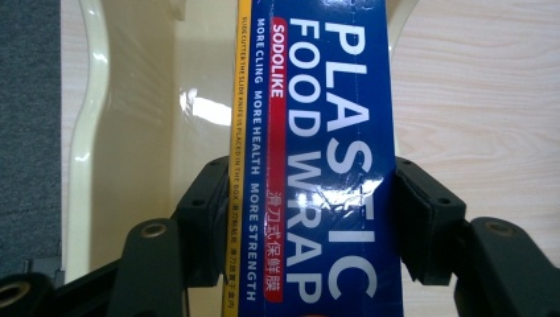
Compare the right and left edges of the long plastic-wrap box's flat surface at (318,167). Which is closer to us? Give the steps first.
Normal (right, down, forward): (0.11, -0.20, -0.97)
Result: Left

